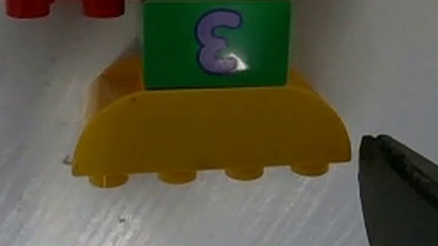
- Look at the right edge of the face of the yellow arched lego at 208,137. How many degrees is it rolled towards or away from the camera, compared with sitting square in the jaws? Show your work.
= Normal (right, down, forward): (0.14, 0.36, -0.92)
Line between the fingertips: (1.00, 0.01, 0.02)
Result: away from the camera by 7°
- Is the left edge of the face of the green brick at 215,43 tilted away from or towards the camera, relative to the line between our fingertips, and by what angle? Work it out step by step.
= Normal (right, down, forward): (0.14, 0.36, -0.92)
Line between the fingertips: (1.00, 0.01, 0.02)
Result: towards the camera by 7°
